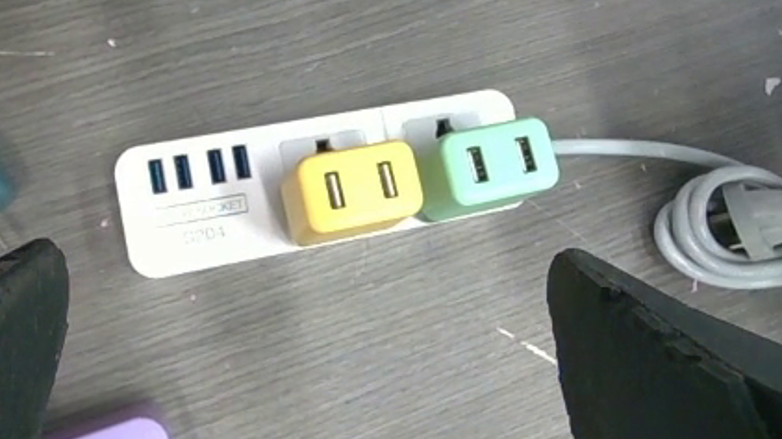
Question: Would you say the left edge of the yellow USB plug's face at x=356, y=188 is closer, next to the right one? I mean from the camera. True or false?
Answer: True

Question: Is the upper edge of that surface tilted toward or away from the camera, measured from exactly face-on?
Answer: Away from the camera

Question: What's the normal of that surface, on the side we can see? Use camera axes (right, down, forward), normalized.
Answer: x=0.27, y=-0.11, z=-0.96

